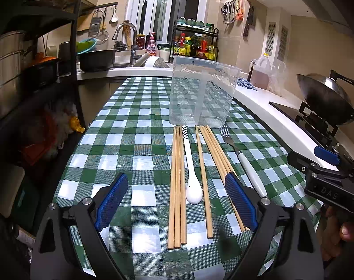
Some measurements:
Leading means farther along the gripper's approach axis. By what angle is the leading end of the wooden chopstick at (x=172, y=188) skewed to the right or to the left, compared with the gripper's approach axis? 1° right
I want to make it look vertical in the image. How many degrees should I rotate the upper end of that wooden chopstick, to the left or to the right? Turn it 2° left
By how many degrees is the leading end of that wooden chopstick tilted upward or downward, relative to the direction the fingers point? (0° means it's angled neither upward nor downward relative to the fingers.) 20° up
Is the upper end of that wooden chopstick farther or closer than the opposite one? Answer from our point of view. Farther
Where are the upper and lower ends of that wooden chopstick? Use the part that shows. (x=174, y=126) and (x=170, y=249)
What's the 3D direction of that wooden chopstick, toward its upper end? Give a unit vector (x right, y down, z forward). [0.01, -0.60, 0.80]
